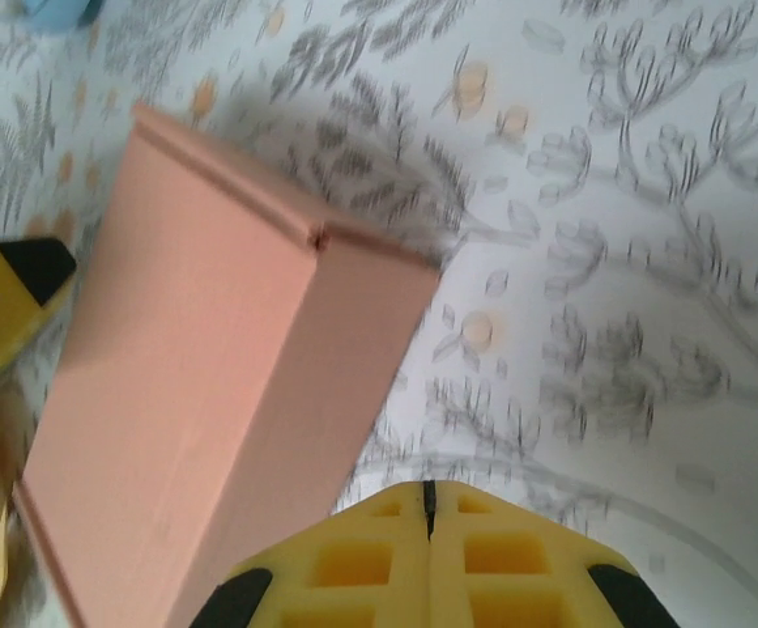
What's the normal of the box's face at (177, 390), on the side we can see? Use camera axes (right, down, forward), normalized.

(-0.64, -0.07, -0.76)

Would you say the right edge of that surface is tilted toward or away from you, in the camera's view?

toward

